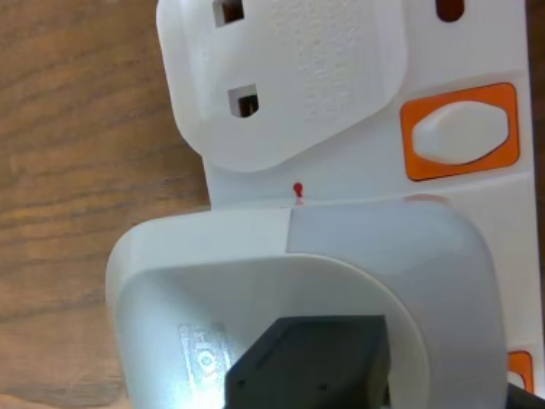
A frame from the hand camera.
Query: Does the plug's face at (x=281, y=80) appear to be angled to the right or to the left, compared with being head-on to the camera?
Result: To the left
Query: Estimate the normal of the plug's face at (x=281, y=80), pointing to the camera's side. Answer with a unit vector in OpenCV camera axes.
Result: x=-0.23, y=0.20, z=-0.95
